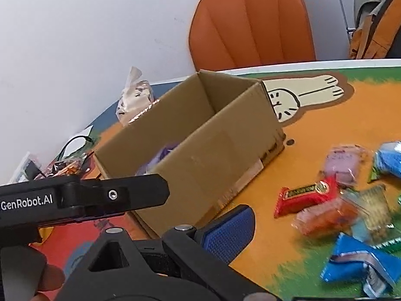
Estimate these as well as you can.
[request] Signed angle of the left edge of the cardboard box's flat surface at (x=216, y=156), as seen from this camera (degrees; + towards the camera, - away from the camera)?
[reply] 30
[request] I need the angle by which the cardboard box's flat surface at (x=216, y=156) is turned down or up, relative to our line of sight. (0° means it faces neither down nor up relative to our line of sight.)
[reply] Down by 12°
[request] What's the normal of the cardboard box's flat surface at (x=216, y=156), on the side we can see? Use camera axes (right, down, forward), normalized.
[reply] (0.45, 0.17, -0.88)
